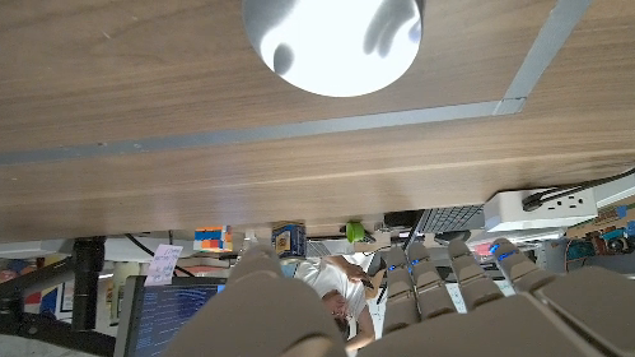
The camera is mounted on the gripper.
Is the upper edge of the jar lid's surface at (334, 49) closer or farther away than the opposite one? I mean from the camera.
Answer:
Closer
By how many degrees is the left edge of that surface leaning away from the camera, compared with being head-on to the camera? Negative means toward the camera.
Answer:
3
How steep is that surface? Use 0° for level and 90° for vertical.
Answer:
3°
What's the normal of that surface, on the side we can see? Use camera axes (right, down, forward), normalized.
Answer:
x=-0.03, y=0.93, z=-0.37
